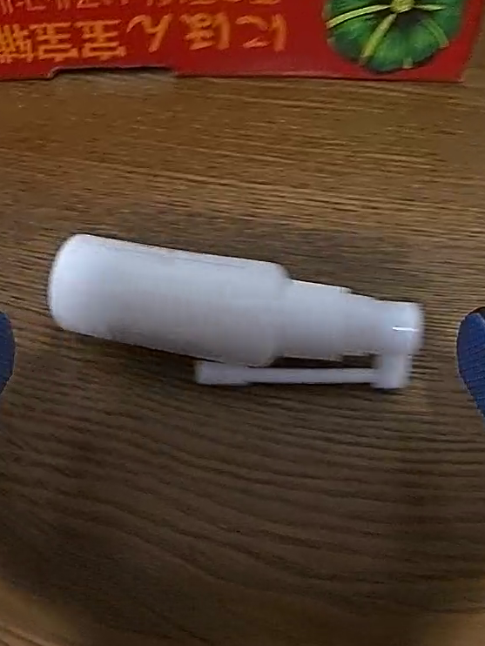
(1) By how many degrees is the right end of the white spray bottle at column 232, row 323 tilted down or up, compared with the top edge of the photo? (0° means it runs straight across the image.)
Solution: 12 degrees down
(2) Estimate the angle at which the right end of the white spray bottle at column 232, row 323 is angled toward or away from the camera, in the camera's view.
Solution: 4 degrees away from the camera
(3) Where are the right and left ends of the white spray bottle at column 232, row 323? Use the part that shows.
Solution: column 419, row 356 and column 48, row 275
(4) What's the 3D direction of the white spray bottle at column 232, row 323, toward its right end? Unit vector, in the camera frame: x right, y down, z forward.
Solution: [0.97, 0.21, 0.08]
